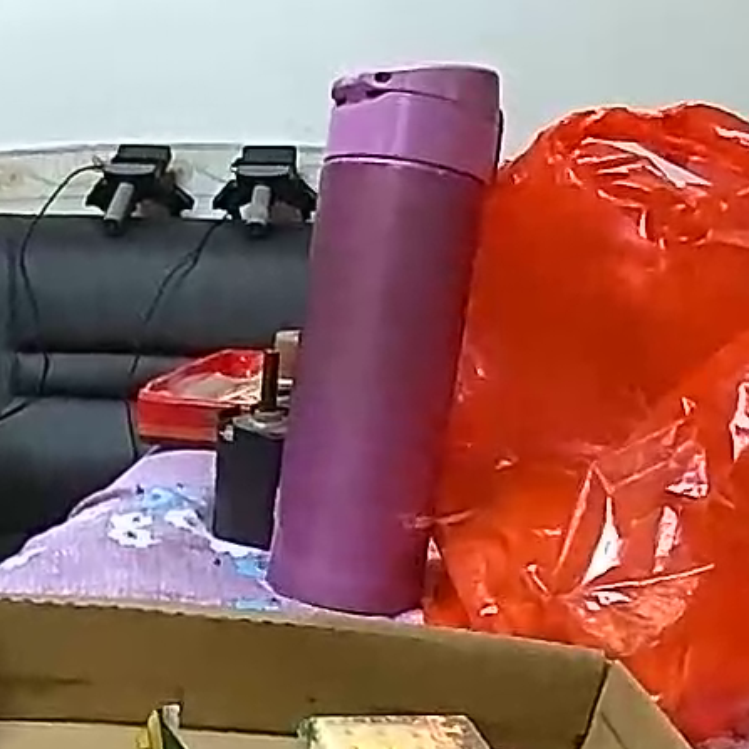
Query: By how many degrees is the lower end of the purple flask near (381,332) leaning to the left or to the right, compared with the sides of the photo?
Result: to the left by 7 degrees
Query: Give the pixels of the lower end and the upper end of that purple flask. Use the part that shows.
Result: (344,611) and (416,58)
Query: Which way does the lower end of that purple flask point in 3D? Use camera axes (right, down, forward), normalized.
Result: (-0.13, 0.99, 0.01)
